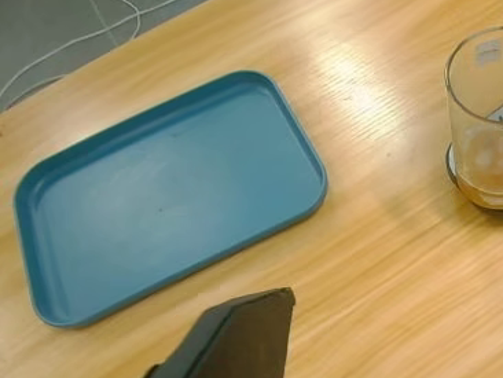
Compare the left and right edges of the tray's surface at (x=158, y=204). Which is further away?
left
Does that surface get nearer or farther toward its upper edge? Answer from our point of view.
farther
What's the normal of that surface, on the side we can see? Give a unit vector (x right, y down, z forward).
(-0.40, -0.57, -0.72)
